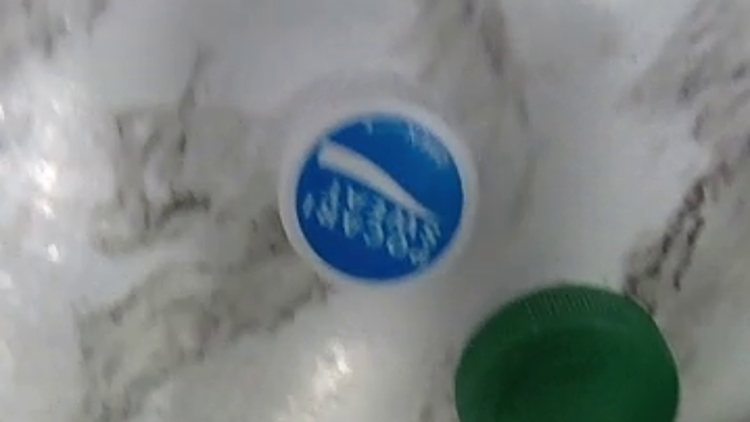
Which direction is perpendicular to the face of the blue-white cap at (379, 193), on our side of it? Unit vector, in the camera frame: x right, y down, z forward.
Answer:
(0.01, 0.31, -0.95)
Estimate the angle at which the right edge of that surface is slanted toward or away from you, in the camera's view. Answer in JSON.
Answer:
{"direction": "away", "degrees": 1}
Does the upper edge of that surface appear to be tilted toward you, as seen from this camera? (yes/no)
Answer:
yes
